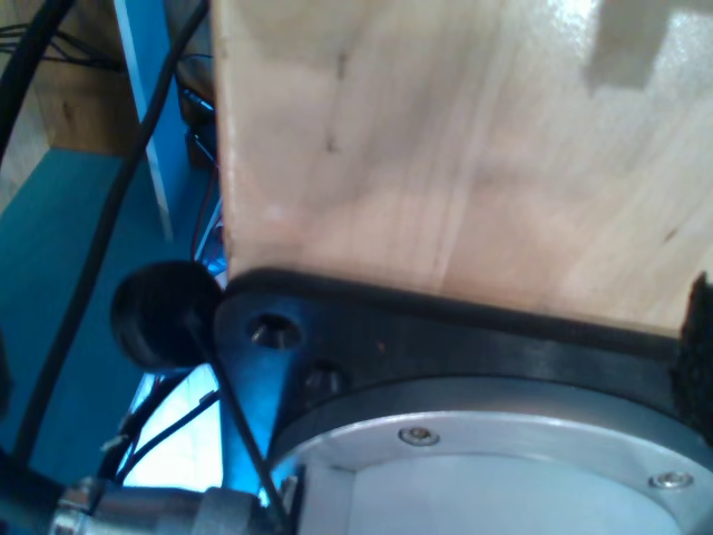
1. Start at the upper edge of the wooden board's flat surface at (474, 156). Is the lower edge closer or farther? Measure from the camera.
Farther.
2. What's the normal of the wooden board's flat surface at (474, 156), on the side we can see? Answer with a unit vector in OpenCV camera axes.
x=-0.13, y=0.69, z=-0.71
